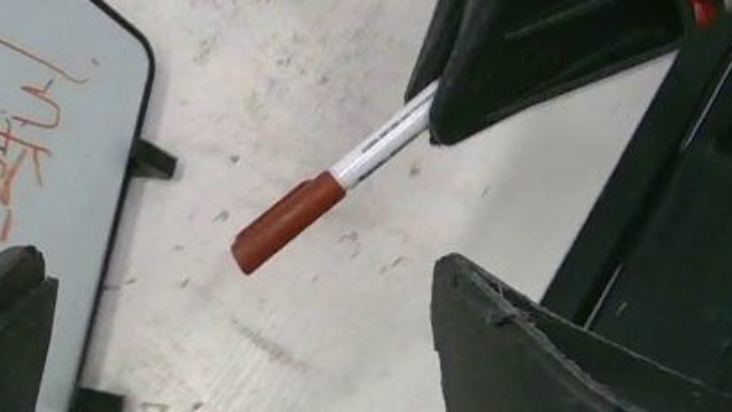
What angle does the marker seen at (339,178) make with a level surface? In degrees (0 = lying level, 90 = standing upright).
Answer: 10°
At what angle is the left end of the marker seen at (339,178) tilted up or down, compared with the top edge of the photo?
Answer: down by 38°
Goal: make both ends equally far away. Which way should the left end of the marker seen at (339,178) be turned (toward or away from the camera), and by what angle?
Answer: turn it away from the camera by 4°
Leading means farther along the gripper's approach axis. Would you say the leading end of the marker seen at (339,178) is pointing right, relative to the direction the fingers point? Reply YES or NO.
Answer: YES
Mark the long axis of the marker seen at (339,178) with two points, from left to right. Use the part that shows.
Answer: (233,259) and (447,95)
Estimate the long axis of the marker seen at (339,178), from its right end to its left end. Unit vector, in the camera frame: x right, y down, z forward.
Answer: [-0.79, 0.61, -0.07]
